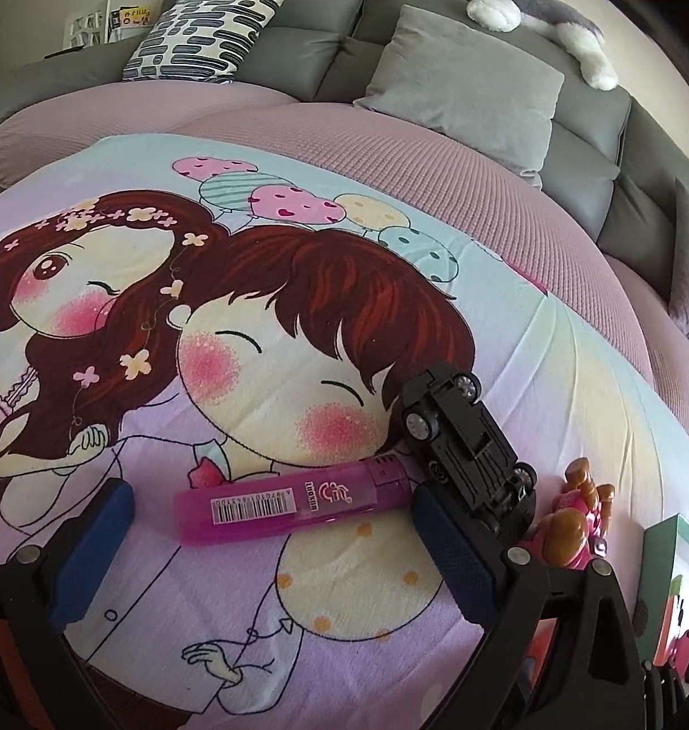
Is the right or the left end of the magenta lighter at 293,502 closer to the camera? left
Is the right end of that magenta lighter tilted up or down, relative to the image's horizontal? up
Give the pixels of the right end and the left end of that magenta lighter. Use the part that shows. 408,475 and 176,520
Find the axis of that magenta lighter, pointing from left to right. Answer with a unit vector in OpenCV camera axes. (0.92, -0.10, 0.39)
